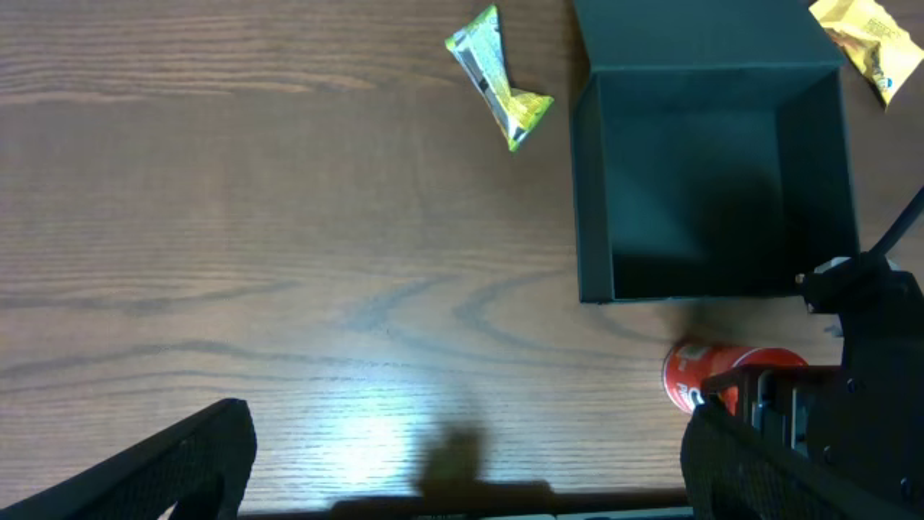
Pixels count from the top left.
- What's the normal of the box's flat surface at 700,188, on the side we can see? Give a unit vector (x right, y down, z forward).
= [0.01, -0.09, -1.00]
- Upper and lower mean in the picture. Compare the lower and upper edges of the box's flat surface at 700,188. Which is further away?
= upper
